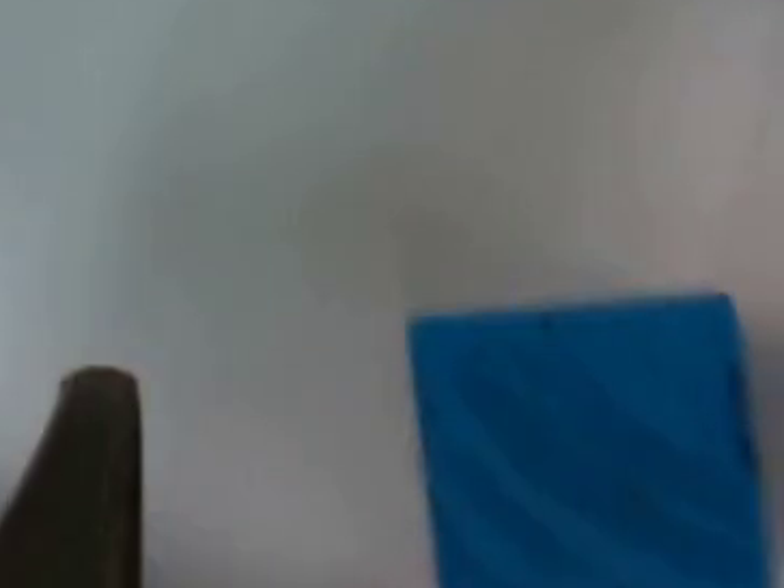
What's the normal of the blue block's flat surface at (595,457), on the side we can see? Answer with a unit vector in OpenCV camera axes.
(-0.07, -0.17, -0.98)
